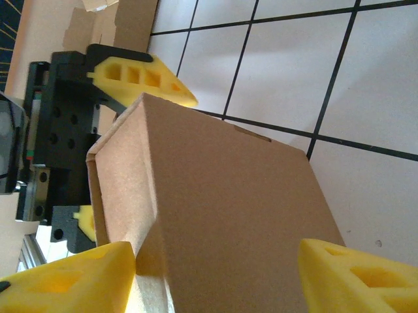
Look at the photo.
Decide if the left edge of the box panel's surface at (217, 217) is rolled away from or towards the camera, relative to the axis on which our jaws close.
towards the camera
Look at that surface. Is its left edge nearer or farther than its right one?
nearer
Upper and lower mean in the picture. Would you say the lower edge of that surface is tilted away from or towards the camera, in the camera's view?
towards the camera
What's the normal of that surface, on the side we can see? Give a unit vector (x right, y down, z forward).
x=0.68, y=-0.44, z=-0.58
